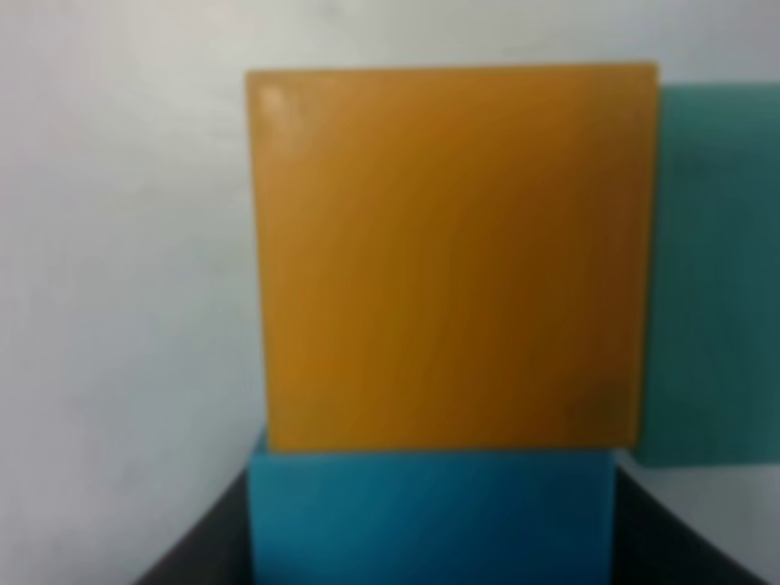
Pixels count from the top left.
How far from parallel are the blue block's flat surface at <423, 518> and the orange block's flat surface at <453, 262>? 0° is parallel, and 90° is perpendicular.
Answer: 2 deg
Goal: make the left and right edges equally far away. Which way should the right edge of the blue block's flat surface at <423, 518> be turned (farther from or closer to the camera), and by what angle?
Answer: turn it 2 deg closer to the camera
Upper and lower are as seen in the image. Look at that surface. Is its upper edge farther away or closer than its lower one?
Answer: closer
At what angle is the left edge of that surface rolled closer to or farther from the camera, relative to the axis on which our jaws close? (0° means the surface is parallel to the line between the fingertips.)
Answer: 2 deg farther
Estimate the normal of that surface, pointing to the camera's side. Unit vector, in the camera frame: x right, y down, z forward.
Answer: [0.00, 0.18, -0.98]
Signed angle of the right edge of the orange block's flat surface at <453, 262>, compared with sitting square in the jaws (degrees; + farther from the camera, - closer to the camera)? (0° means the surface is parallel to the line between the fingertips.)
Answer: -1
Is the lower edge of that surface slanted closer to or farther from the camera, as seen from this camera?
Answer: farther
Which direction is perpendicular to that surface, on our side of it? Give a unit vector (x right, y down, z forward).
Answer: [0.01, 0.21, -0.98]
